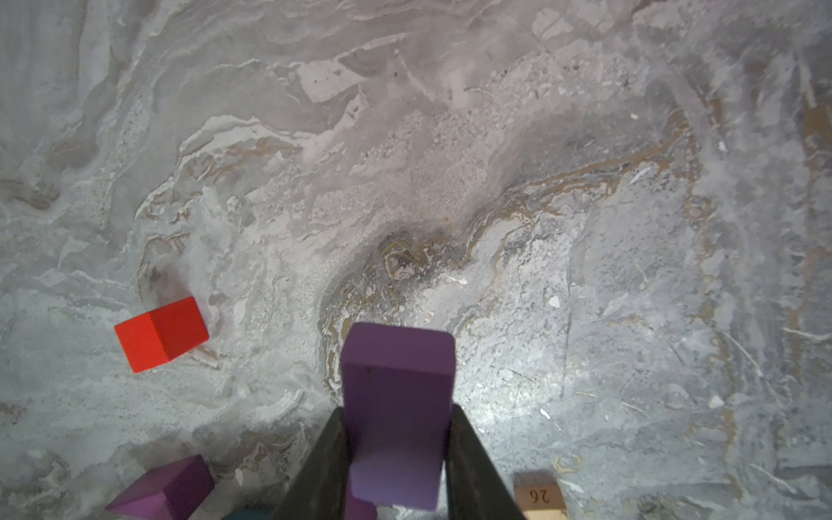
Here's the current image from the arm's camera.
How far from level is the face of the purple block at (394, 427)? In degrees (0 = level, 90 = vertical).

16°

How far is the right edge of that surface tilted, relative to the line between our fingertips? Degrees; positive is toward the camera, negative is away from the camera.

6

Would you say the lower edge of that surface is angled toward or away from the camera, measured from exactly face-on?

Away

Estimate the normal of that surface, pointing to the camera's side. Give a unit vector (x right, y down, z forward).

(-0.07, 0.43, -0.90)

